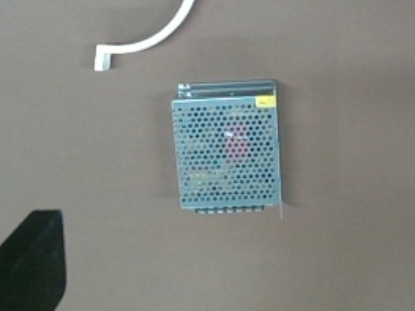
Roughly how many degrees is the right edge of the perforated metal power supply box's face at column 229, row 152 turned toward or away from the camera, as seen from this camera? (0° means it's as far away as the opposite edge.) toward the camera by 6°
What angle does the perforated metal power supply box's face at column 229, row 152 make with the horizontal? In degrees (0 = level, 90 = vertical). 3°
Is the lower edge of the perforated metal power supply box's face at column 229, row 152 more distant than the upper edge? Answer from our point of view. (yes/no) yes
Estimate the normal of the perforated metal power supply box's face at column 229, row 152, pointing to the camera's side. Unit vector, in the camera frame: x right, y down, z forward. [-0.12, 0.41, -0.90]
